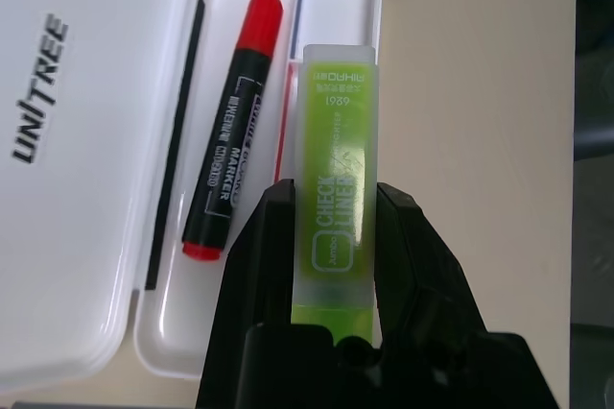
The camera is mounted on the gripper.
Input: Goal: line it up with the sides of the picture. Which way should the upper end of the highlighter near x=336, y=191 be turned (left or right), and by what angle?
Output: turn it left by 2°
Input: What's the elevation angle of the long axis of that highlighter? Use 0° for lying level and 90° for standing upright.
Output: 7°
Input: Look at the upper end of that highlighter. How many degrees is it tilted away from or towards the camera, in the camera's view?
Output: away by 3°
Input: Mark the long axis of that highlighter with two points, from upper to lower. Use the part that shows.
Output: x=341, y=45 and x=331, y=341
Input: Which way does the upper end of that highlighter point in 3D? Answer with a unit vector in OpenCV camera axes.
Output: x=0.04, y=-1.00, z=0.02
